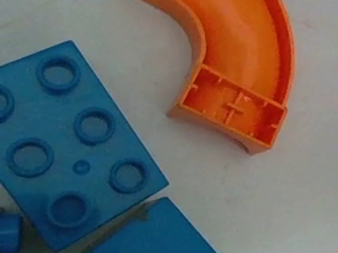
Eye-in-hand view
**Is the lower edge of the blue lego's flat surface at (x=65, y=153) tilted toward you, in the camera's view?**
yes

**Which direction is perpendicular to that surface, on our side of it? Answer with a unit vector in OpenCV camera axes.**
(0.17, -0.18, -0.97)

